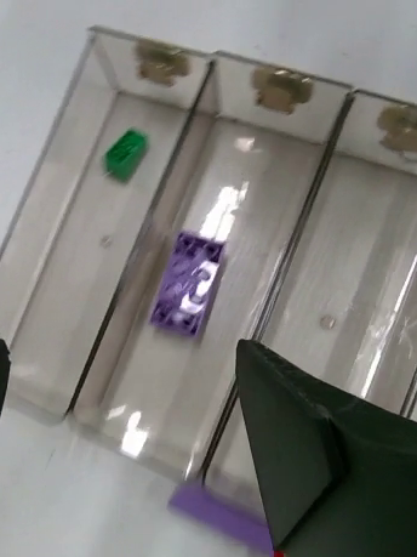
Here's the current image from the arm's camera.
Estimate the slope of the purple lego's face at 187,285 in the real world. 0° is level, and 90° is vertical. 2°
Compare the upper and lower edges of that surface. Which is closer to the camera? Lower
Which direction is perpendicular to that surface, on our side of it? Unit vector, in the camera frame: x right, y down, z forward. x=-0.02, y=-0.19, z=-0.98
